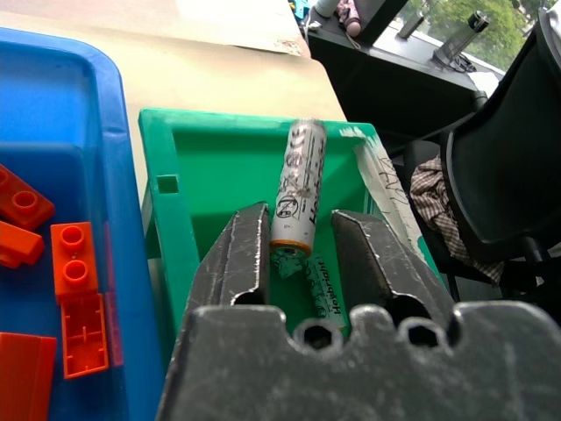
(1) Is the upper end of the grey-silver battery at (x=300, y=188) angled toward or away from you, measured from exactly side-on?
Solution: Away
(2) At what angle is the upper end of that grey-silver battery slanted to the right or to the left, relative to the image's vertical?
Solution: 9 degrees right
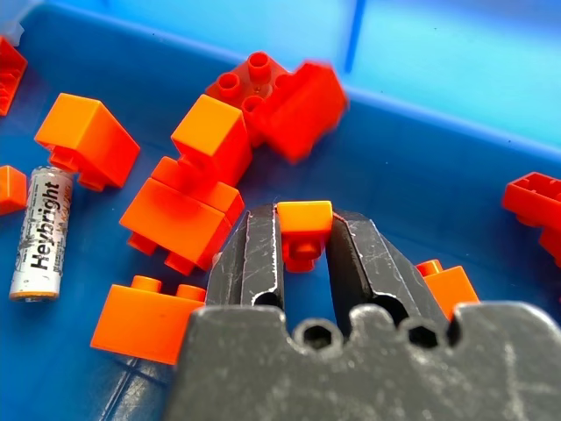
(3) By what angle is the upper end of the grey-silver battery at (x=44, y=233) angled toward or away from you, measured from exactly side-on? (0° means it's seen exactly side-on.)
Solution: 19 degrees away
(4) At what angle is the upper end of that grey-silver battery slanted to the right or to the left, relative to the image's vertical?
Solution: 9 degrees right
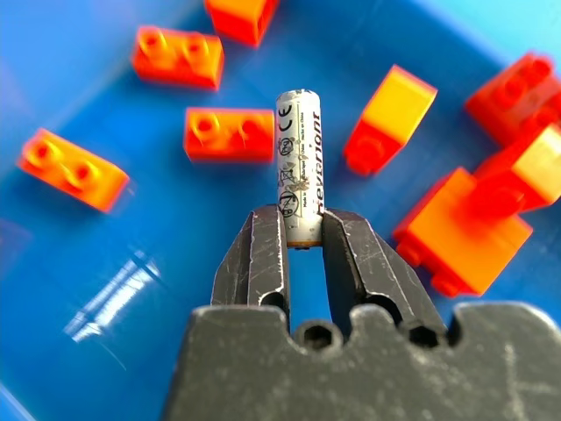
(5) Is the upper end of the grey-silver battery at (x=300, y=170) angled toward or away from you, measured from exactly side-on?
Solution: Away
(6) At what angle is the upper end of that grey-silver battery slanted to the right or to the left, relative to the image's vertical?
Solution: 2 degrees left
